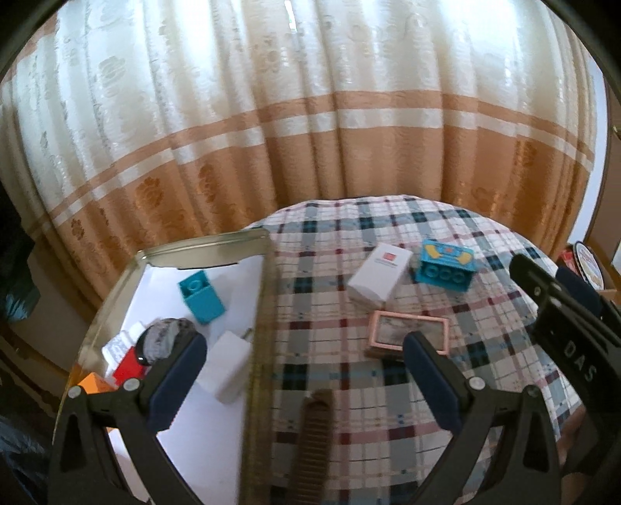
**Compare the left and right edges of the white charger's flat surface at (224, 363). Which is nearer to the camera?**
right

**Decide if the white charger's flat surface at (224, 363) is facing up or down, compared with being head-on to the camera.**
up

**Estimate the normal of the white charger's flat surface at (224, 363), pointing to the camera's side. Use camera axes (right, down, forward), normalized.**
[-0.15, -0.80, -0.58]

